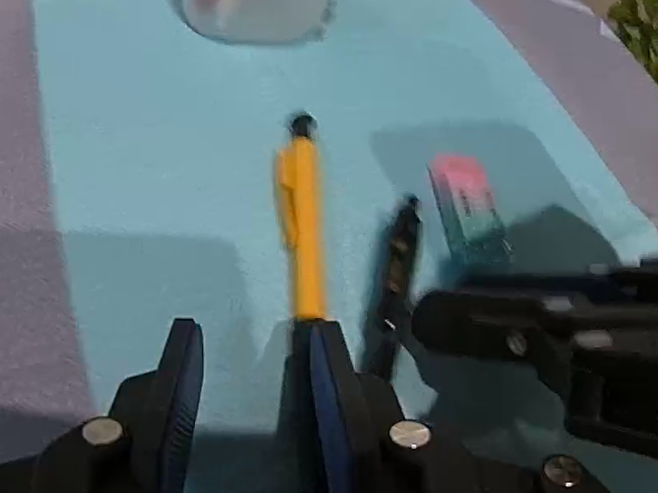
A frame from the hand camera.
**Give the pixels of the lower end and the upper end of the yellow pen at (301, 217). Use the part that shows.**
(309, 319) and (293, 114)

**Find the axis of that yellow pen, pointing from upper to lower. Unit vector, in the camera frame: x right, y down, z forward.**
x=0.09, y=0.88, z=-0.47

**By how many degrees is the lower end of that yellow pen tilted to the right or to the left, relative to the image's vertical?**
4° to the right

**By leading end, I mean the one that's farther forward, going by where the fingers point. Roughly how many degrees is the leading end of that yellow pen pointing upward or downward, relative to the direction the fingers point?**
42° upward

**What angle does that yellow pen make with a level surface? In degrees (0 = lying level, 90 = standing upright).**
1°

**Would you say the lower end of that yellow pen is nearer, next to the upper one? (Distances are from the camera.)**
yes

